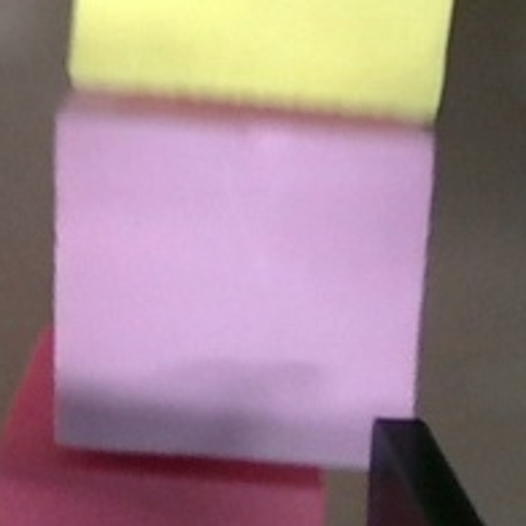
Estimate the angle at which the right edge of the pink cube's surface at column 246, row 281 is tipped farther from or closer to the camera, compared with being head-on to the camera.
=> 0 deg
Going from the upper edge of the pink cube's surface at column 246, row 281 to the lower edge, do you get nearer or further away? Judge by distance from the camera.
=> Further away
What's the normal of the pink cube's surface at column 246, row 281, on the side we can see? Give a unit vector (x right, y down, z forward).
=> [0.02, 0.37, -0.93]
